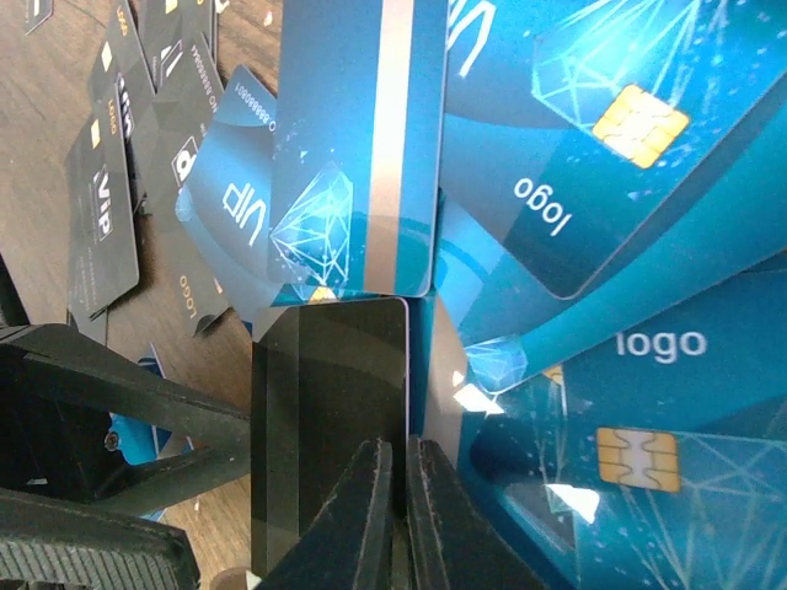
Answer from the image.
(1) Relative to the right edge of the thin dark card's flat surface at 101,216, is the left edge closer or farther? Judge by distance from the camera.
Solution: farther
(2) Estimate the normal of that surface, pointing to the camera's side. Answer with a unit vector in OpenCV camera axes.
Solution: [-0.66, 0.01, -0.75]
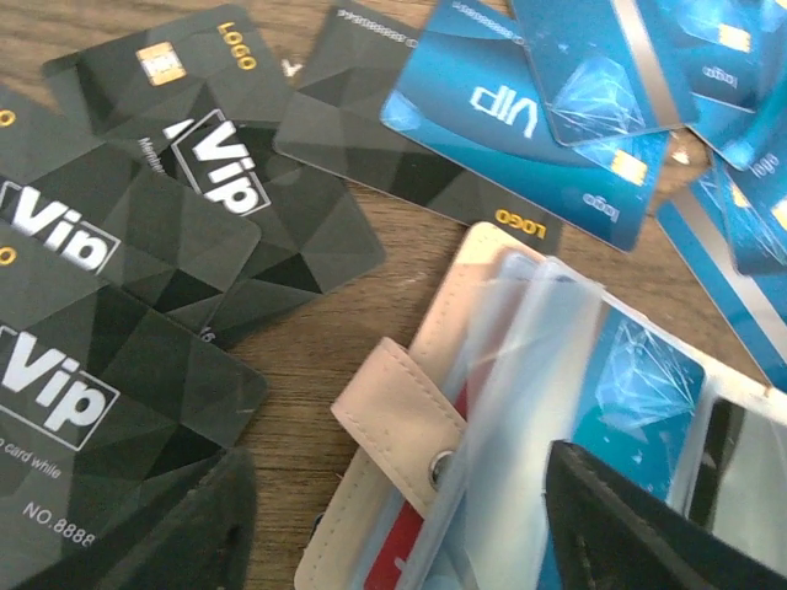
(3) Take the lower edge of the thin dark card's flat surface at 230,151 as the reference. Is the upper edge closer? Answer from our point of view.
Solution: no
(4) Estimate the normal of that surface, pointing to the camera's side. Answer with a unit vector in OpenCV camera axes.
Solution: [0.18, -0.18, -0.97]
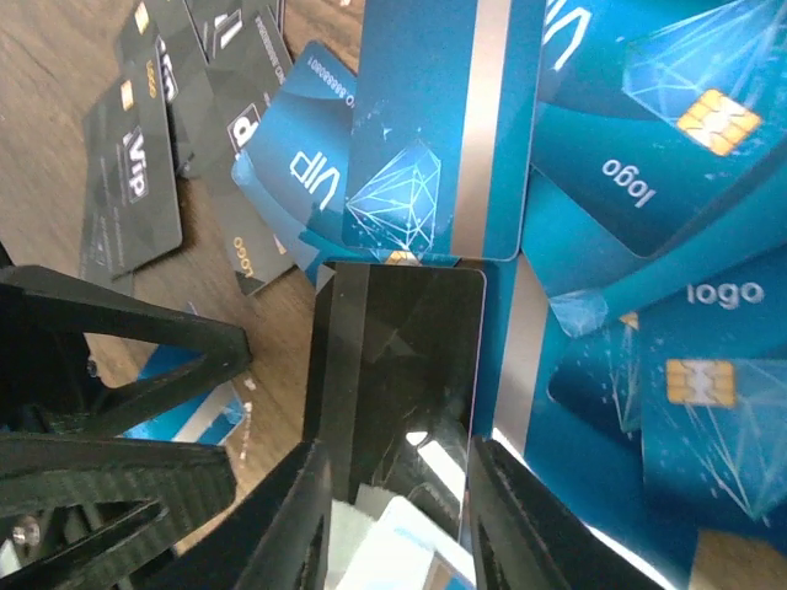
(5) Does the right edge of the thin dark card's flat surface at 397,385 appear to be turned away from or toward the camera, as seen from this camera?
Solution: toward the camera
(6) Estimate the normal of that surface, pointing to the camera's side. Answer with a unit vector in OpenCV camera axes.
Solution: [-0.55, -0.03, -0.83]
